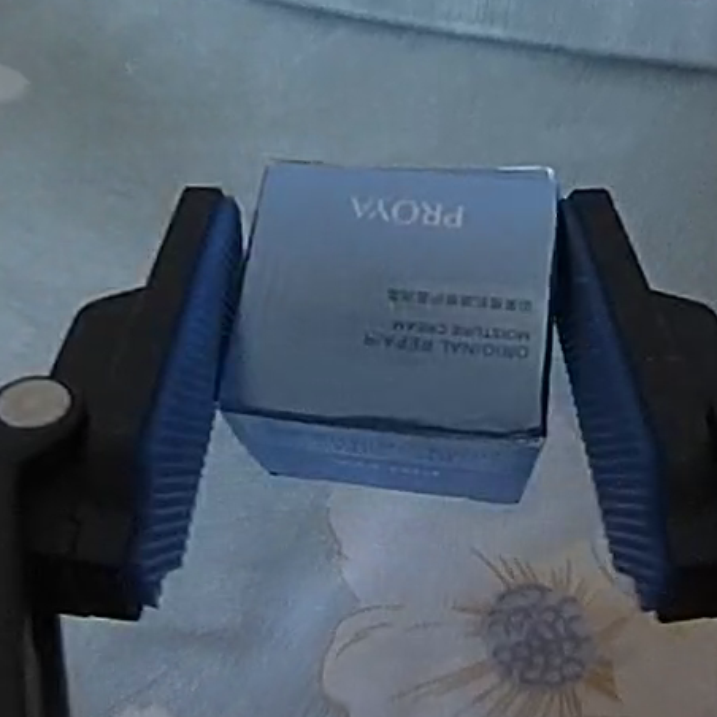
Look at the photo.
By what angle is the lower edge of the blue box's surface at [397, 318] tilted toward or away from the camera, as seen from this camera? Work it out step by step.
Normal (right, down, forward): [-0.12, -0.20, -0.97]
Result: 14° toward.
